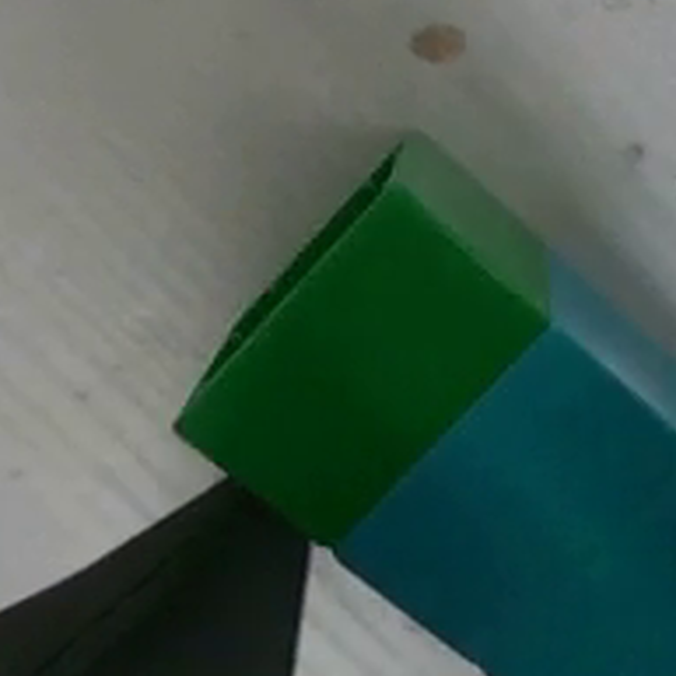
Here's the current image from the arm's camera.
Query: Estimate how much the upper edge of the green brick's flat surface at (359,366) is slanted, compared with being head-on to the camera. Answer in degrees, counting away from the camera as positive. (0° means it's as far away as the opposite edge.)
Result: -19
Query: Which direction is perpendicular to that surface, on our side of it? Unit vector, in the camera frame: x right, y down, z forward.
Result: x=-0.10, y=0.30, z=-0.95
